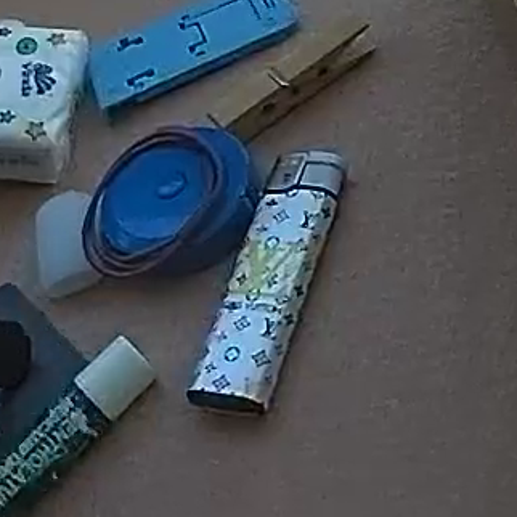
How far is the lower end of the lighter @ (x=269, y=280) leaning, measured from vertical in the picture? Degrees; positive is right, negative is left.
-19

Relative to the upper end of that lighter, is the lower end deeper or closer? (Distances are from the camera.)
Closer.

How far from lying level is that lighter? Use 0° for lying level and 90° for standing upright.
0 degrees.

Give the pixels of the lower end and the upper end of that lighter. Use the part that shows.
(x=225, y=415) and (x=316, y=146)

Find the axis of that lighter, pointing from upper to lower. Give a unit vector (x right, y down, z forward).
x=-0.29, y=0.81, z=-0.50

